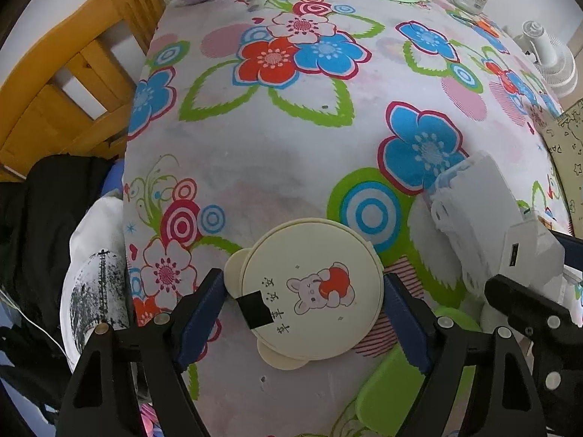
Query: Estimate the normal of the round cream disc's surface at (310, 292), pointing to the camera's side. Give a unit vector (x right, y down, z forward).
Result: x=-0.03, y=-0.23, z=-0.97
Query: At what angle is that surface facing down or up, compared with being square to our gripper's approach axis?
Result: 30° up.
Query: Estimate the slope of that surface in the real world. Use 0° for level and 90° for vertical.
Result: 0°.
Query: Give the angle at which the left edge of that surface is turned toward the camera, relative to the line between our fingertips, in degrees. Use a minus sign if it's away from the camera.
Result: 0
